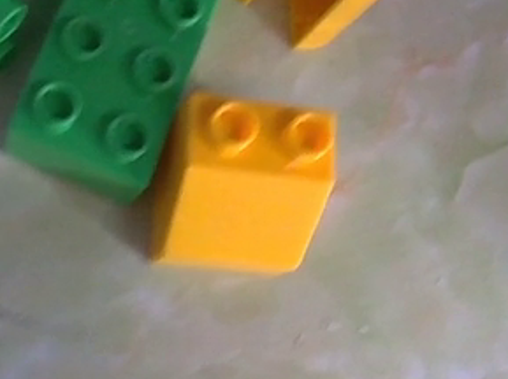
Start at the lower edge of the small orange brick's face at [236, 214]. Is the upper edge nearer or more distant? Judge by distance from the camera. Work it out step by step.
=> Normal (right, down, forward): (0.22, 0.58, -0.78)
Result: nearer
